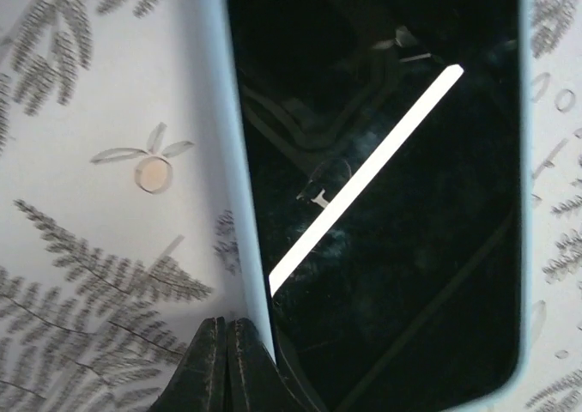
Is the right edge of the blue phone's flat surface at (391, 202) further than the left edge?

Yep

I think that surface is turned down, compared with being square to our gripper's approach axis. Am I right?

Nope

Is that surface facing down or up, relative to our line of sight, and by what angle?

Down by 11 deg

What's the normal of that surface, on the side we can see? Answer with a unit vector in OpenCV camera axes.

[0.36, 0.16, -0.92]

